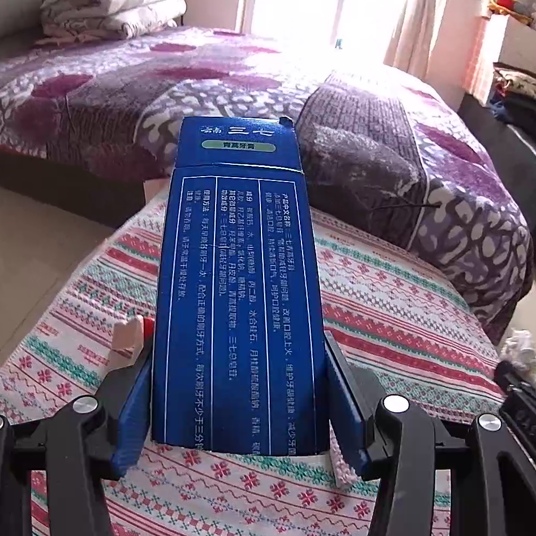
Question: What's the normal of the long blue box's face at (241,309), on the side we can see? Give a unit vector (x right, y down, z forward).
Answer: [0.13, -0.39, -0.91]

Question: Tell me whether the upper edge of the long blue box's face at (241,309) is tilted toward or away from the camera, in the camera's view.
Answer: away from the camera

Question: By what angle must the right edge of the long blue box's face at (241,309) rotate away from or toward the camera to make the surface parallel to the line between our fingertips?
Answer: turn it 2° toward the camera

